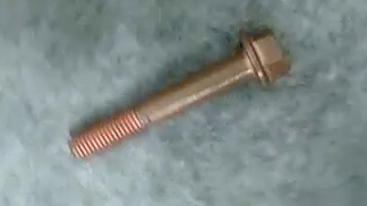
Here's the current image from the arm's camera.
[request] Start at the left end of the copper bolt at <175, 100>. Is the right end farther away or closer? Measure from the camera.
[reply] closer
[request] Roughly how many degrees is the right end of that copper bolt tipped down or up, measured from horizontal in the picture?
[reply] 27 degrees up
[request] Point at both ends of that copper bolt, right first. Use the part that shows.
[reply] <283, 46> and <71, 151>
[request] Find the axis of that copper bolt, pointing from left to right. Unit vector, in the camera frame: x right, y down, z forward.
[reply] x=0.86, y=-0.42, z=-0.27
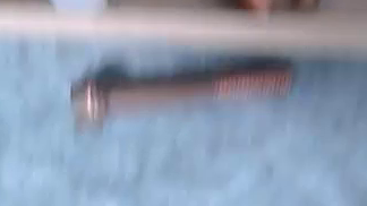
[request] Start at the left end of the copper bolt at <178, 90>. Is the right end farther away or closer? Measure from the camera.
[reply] farther away
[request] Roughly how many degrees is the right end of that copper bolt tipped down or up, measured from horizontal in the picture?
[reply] 7 degrees up
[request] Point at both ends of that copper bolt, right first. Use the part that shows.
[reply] <290, 77> and <72, 103>
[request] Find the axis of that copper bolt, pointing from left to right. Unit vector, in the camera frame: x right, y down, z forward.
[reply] x=0.98, y=-0.11, z=0.17
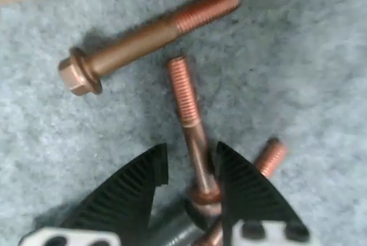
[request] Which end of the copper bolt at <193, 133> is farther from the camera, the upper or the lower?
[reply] lower
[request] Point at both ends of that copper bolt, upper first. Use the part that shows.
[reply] <177, 57> and <211, 215>
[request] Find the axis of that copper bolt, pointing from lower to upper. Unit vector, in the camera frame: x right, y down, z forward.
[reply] x=-0.21, y=-0.93, z=-0.31
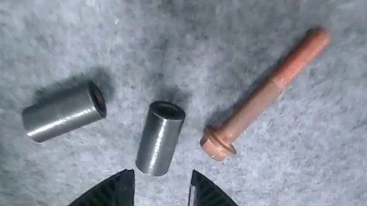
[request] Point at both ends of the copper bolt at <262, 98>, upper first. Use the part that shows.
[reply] <325, 30> and <208, 155>
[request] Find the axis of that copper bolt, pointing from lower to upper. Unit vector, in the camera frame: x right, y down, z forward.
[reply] x=0.63, y=-0.75, z=-0.18
